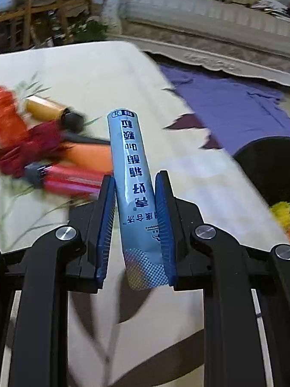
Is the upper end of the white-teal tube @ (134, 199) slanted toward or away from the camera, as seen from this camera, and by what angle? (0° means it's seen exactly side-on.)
21 degrees away
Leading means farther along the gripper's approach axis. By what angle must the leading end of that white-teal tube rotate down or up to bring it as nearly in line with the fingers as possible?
turn it 39 degrees down
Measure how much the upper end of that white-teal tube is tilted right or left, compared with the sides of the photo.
7 degrees left
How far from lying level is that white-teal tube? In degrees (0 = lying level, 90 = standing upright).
16 degrees
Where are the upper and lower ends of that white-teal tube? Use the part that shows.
(123, 108) and (145, 289)
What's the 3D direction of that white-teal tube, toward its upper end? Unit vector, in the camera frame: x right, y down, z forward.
x=-0.13, y=-0.94, z=0.33
